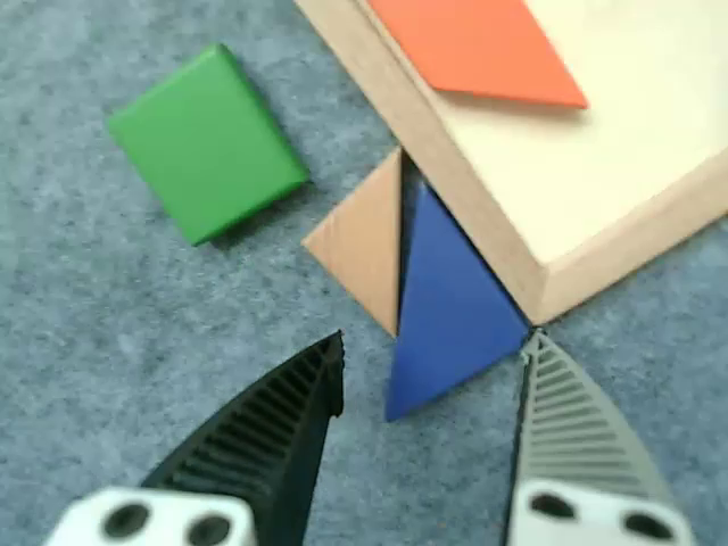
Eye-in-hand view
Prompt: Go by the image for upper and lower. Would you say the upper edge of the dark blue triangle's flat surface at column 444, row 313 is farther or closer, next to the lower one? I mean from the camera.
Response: closer

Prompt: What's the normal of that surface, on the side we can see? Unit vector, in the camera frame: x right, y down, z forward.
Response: (-0.09, 0.29, -0.95)

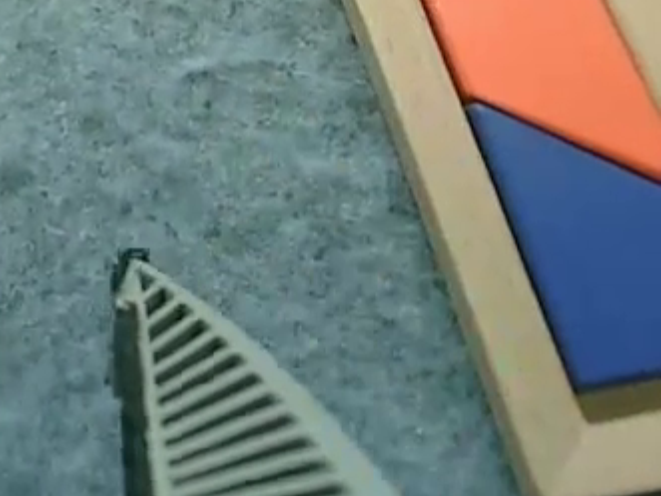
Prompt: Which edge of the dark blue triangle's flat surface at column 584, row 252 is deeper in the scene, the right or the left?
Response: the right edge

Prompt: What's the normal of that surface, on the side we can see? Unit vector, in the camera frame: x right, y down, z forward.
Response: (0.08, -0.22, -0.97)

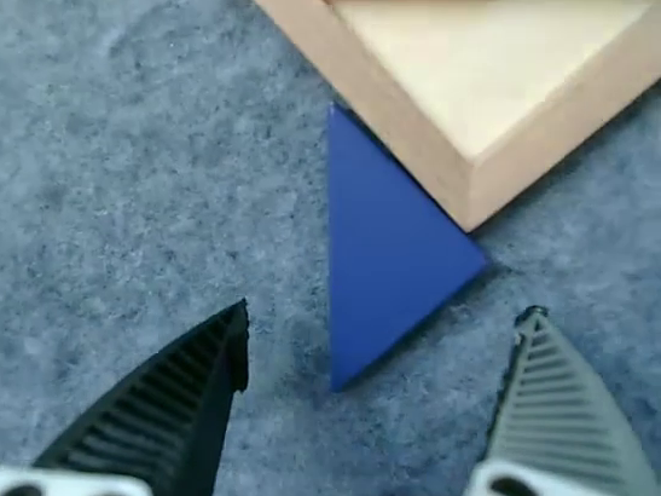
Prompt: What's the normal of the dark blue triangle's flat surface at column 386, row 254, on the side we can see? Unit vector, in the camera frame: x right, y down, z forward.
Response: (-0.07, 0.22, -0.97)

